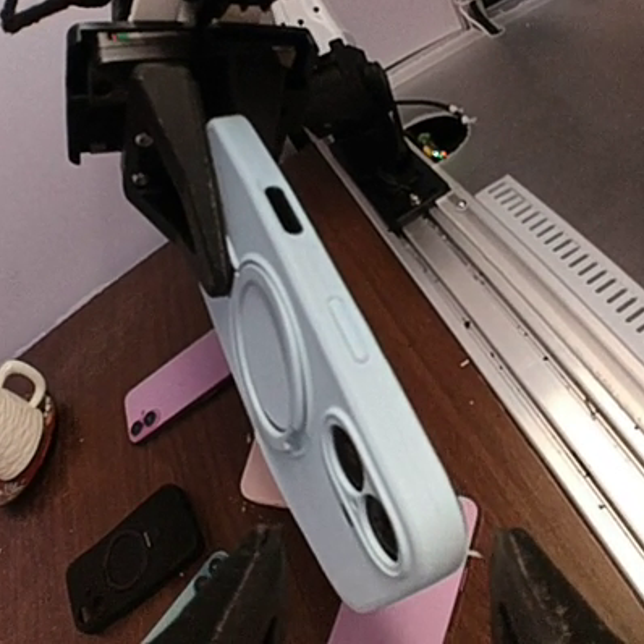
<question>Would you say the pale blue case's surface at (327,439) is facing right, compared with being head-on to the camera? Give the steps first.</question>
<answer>Normal (right, down, forward): x=-0.89, y=0.19, z=-0.41
Result: no</answer>
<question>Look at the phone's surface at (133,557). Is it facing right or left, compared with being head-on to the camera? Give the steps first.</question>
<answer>Normal (right, down, forward): x=-0.46, y=-0.56, z=-0.69
Result: left</answer>
